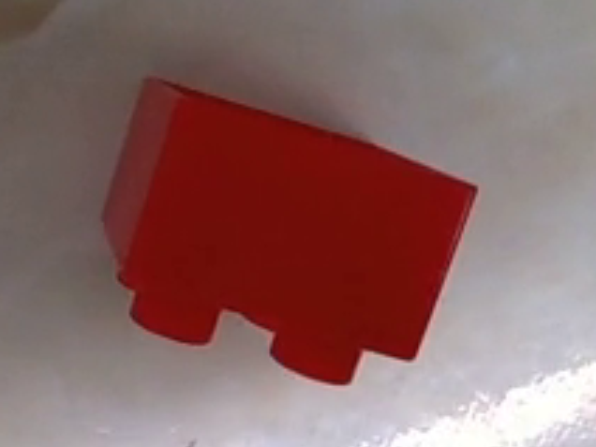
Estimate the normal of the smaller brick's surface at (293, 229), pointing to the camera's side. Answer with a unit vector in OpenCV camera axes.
(0.22, 0.20, -0.96)
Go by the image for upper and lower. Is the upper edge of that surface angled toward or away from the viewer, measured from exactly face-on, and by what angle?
12 deg toward.
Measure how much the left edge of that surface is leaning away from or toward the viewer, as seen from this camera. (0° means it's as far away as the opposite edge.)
13 deg toward.
